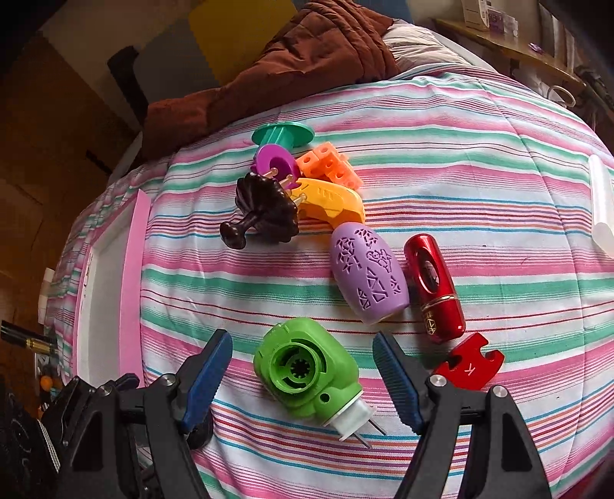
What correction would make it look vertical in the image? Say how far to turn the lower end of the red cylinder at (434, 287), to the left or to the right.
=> Turn it left by 16 degrees.
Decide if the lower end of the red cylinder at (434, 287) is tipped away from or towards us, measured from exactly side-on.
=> Towards.
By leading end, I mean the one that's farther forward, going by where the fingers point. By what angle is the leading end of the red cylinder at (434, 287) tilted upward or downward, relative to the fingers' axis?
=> Up by 48 degrees.
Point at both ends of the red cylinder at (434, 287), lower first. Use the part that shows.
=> (447, 341) and (417, 234)
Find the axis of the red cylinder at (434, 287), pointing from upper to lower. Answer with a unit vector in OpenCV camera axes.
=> [0.08, 0.85, -0.52]
